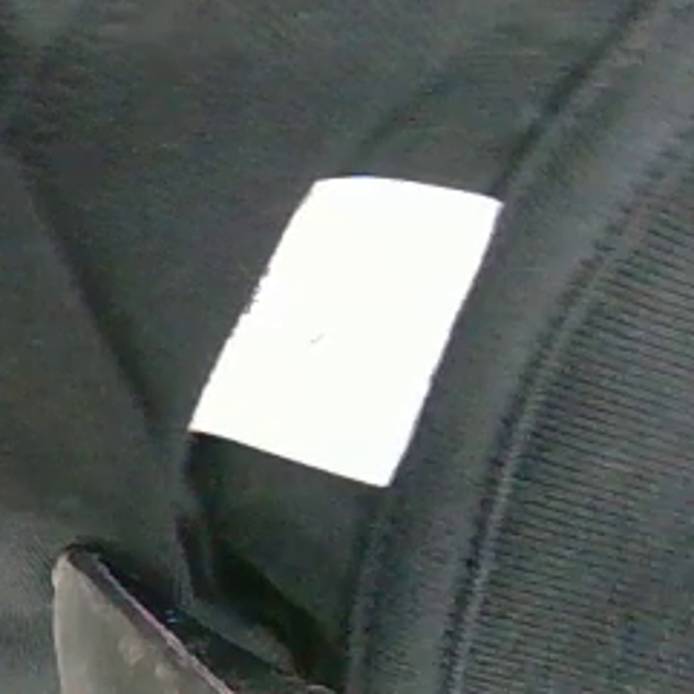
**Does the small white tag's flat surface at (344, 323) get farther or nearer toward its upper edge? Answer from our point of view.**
nearer

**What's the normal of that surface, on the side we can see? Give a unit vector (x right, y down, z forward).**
[0.03, 0.53, -0.85]

